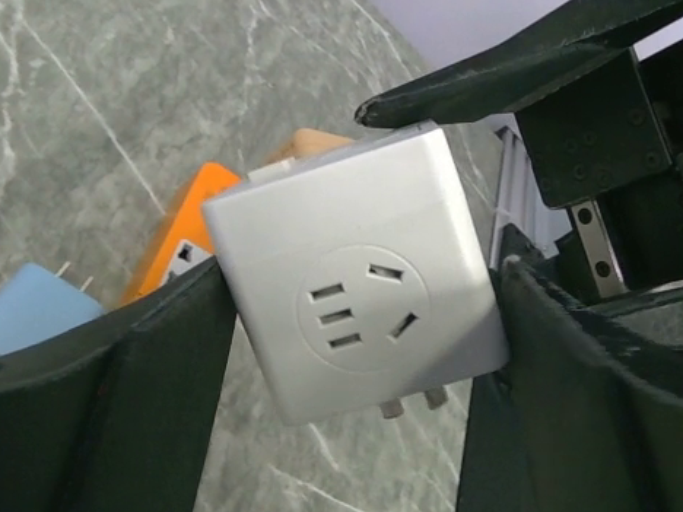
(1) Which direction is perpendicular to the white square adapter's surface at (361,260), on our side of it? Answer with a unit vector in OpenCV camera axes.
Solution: (-0.06, 0.26, -0.96)
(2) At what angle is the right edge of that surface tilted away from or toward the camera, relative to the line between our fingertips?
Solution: away from the camera by 2°
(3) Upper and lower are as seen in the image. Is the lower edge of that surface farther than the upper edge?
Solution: yes
